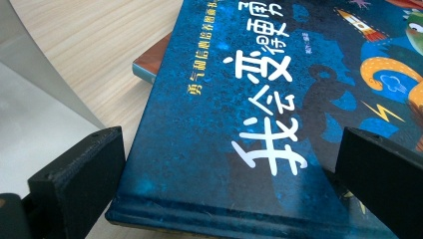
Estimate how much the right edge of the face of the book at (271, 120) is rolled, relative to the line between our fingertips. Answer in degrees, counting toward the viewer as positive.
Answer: -5
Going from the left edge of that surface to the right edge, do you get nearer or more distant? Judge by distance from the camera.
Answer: More distant.
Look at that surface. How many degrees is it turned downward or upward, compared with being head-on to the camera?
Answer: Up by 34°.
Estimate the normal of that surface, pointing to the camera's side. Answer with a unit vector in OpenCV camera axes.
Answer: [0.09, -0.54, -0.84]
